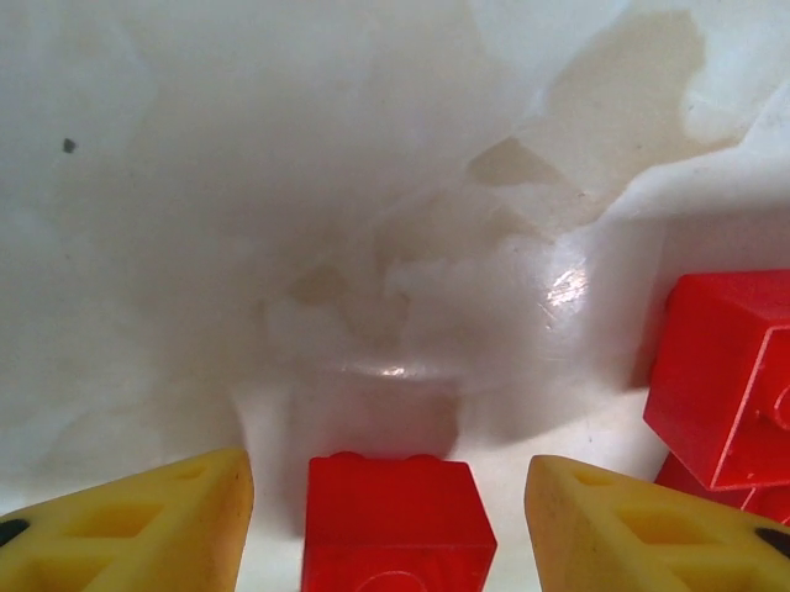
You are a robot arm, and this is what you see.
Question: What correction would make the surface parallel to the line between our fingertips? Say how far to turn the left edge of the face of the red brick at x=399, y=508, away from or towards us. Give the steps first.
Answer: Normal (right, down, forward): x=0.08, y=-0.92, z=-0.39
Line between the fingertips: x=1.00, y=0.01, z=0.01
Result: turn it 4° away from us

